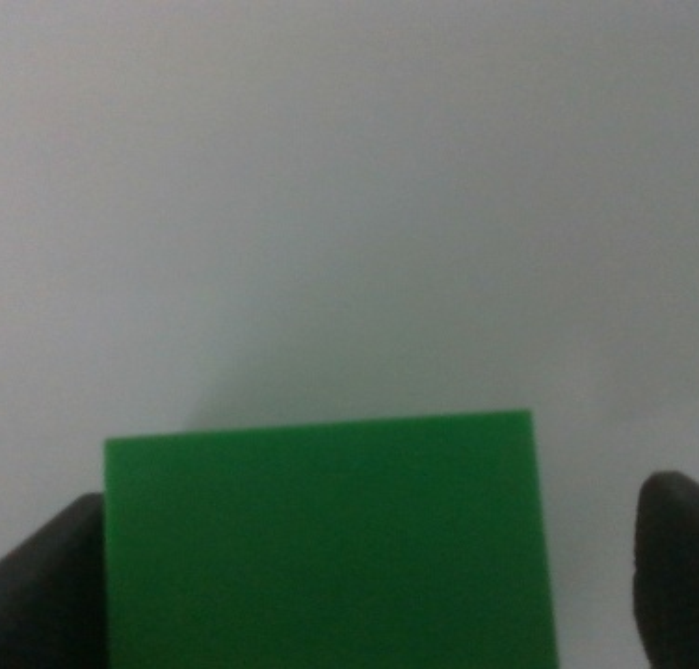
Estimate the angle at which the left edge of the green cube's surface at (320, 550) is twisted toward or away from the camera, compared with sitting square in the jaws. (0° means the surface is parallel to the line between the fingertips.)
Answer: toward the camera by 3 degrees
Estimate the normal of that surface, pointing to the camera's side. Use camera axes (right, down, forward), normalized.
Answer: x=0.02, y=-0.21, z=-0.98
